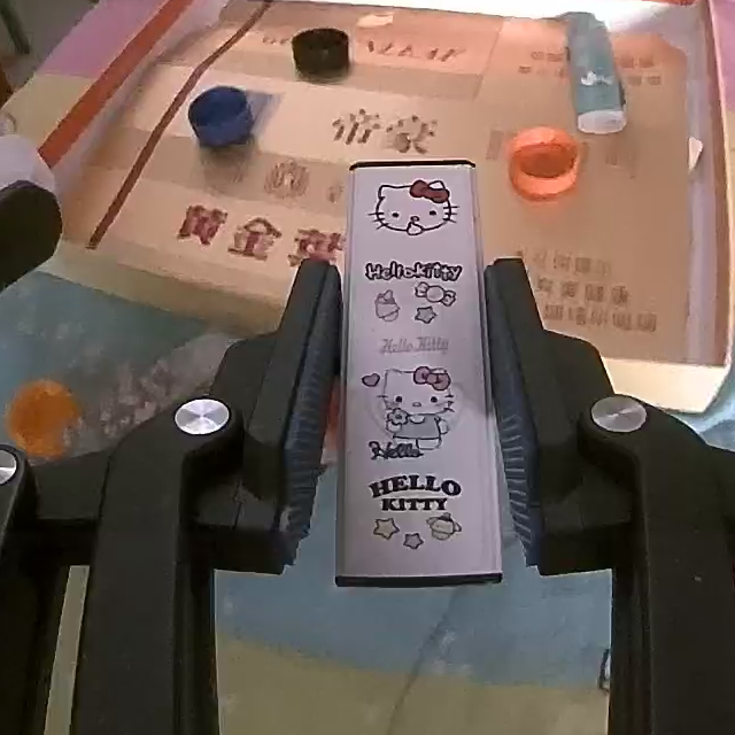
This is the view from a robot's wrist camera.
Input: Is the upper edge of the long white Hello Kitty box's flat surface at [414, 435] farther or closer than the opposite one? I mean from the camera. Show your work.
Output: Normal (right, down, forward): (-0.10, -0.34, -0.93)
Result: farther
